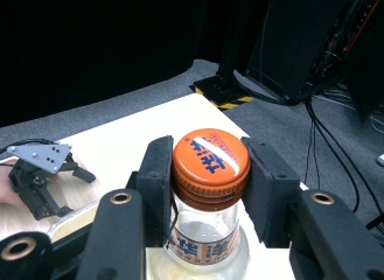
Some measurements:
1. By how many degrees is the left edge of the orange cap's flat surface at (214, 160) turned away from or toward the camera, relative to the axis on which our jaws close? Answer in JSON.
{"direction": "none", "degrees": 0}
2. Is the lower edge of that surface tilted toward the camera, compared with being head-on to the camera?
yes
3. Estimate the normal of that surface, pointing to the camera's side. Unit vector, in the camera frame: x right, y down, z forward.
x=0.03, y=-0.74, z=-0.67
